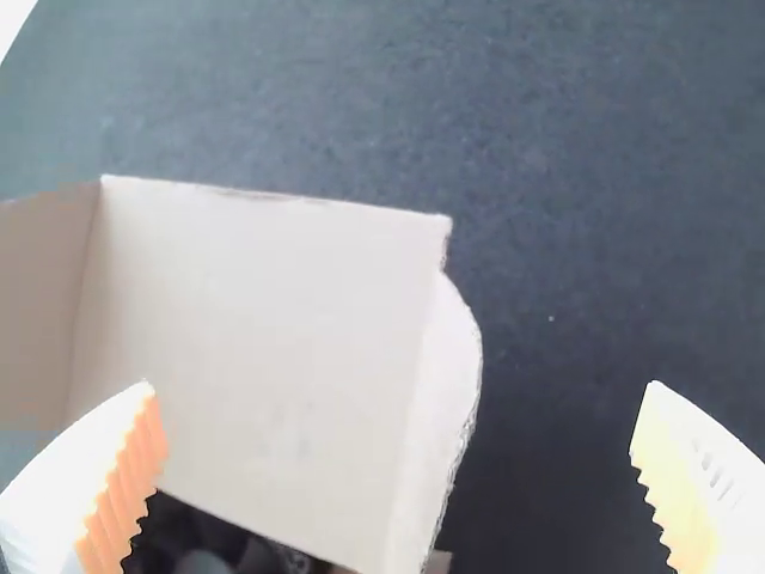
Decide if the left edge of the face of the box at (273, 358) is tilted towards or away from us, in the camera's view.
Away
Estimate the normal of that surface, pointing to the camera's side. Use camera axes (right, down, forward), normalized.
x=-0.33, y=-0.13, z=-0.94
